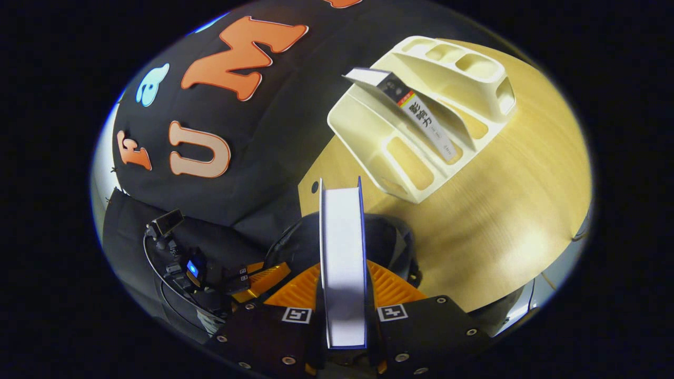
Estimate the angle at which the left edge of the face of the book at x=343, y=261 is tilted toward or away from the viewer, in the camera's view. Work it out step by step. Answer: Normal (right, down, forward): x=-0.09, y=-0.43, z=-0.90
Result: Away by 3 degrees.
